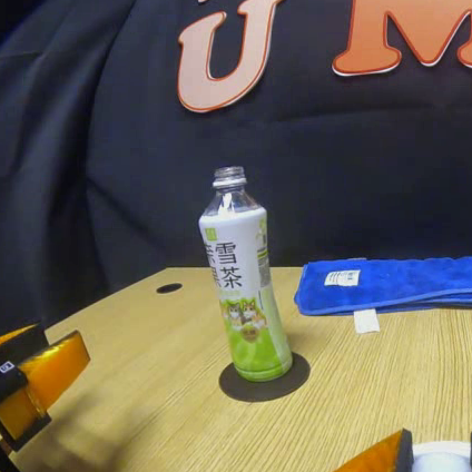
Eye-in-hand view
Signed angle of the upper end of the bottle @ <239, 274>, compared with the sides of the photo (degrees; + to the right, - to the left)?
-11
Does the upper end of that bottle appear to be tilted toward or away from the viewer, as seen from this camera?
Toward.
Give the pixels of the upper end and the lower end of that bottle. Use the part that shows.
<225, 167> and <268, 380>
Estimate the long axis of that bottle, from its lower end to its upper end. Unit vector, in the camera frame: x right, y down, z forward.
(-0.15, -0.98, -0.12)
